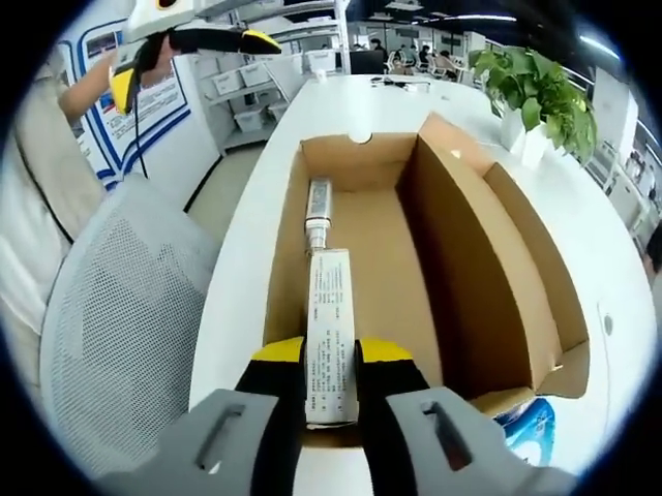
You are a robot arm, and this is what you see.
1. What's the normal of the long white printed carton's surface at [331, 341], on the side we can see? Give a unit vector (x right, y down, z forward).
[-0.03, -0.71, -0.71]
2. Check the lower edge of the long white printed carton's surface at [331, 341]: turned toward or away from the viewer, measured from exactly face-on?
toward the viewer
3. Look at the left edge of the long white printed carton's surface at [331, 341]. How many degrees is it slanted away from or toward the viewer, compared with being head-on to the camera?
away from the viewer by 2 deg
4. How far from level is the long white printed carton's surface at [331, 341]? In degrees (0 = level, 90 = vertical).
9 deg
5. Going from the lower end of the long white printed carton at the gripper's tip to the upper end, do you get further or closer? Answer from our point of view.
further
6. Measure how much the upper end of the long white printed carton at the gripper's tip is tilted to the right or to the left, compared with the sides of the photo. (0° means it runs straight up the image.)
to the right by 1 deg
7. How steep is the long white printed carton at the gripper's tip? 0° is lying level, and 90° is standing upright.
8 deg
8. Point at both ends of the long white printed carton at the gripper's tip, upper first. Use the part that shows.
[332, 249] and [329, 428]
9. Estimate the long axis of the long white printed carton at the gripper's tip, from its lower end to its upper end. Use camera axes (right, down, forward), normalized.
[0.01, -0.71, 0.71]
